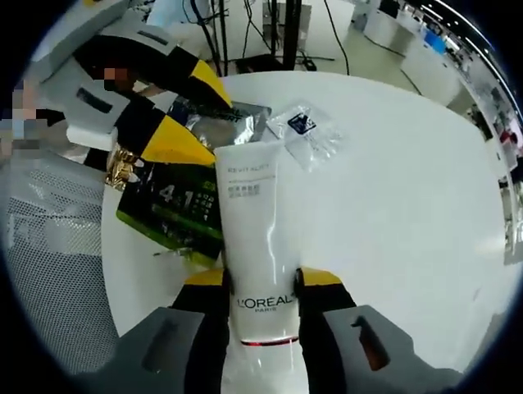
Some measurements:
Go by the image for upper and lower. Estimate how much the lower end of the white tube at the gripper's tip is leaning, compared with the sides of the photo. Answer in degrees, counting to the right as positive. 7
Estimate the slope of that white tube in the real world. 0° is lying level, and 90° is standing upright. 9°.
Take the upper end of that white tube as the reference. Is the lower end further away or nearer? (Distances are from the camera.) Nearer.
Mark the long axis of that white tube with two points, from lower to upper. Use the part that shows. (269, 345) and (244, 143)
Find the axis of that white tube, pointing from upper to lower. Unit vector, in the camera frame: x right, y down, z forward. [0.12, 0.90, -0.42]
